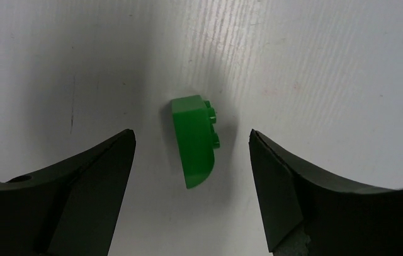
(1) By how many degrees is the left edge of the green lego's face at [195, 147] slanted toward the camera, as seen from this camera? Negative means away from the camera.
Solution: 7
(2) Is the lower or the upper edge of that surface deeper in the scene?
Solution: The lower edge
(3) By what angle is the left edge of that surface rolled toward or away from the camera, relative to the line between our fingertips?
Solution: 8° toward the camera
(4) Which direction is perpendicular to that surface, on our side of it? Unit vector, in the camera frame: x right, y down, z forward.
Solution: (0.13, 0.30, -0.95)
